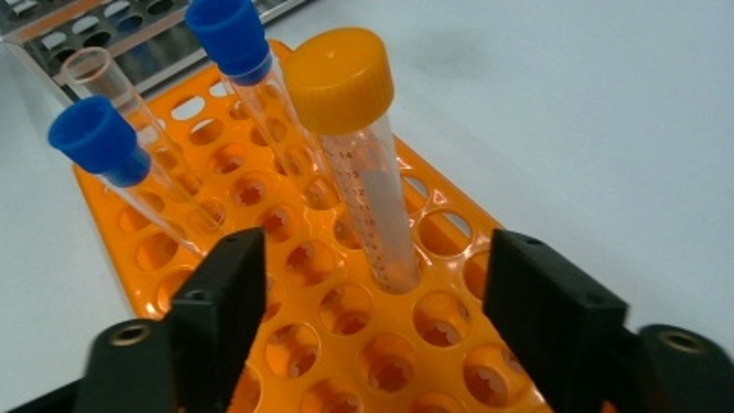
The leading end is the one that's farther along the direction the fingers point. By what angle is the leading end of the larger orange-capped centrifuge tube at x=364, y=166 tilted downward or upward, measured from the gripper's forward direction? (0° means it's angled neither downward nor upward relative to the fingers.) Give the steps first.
Ends: lower x=401, y=292; upper x=325, y=31
Axis, upper to lower (right, down, forward): [0.19, 0.58, 0.79]
Fingers: [-0.08, -0.26, 0.96]
Result: downward by 52 degrees

